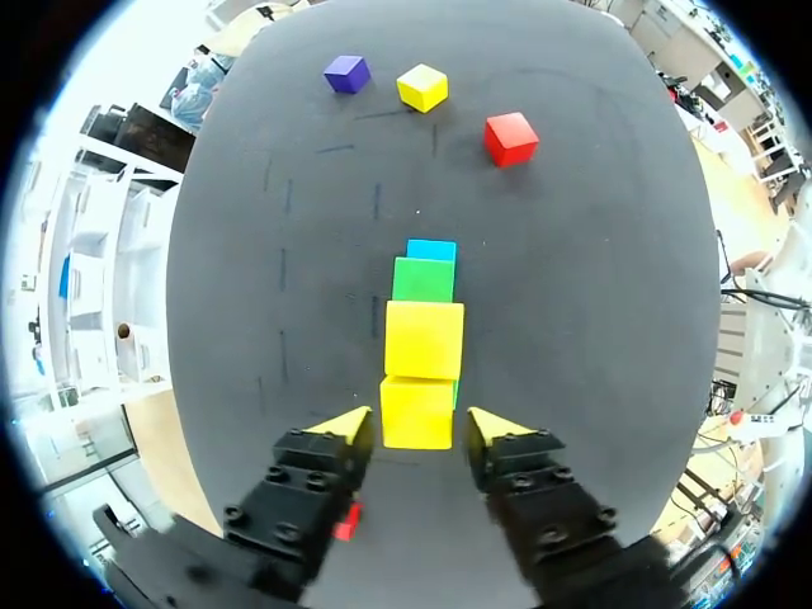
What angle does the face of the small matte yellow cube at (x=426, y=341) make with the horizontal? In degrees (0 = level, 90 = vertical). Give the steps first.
Normal (right, down, forward): x=-0.17, y=-0.02, z=-0.99
Up: x=-0.16, y=0.00, z=-0.99
Result: 2 degrees.
